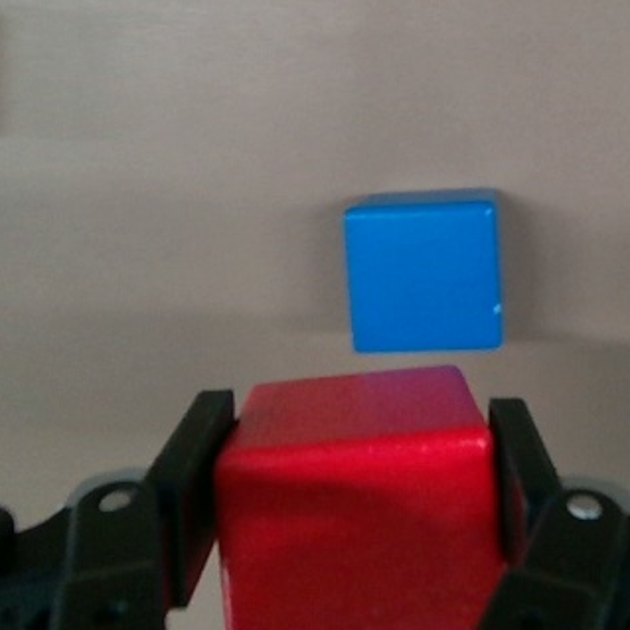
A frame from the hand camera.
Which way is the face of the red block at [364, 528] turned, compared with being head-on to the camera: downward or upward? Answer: down
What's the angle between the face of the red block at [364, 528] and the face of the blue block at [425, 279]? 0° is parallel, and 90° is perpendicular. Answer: 11°
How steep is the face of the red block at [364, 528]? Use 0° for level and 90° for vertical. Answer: 11°
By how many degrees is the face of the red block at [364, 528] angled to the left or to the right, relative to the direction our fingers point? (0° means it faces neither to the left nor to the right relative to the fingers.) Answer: 4° right
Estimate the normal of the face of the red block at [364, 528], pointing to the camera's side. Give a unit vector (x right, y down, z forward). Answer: (-0.06, 0.23, -0.97)
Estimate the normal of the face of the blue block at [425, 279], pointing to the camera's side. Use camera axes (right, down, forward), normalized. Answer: (-0.24, 0.23, -0.94)
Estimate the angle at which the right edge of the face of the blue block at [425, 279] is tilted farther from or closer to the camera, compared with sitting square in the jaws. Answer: 7° closer
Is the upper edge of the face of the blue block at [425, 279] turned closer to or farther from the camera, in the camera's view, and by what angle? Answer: 11° closer
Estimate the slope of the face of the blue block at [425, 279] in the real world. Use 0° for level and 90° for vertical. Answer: 2°
